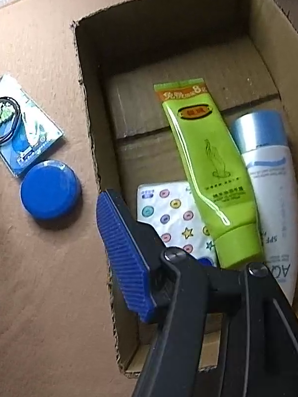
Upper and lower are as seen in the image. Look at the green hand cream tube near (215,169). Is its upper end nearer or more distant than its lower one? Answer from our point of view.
More distant
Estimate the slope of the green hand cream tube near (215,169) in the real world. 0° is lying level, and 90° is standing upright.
17°
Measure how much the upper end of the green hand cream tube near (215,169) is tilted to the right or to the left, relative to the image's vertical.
Left by 20°
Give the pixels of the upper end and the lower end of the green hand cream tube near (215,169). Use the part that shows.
(174,74) and (243,267)
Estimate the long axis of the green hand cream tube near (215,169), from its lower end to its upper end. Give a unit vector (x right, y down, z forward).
x=-0.18, y=-0.85, z=0.49
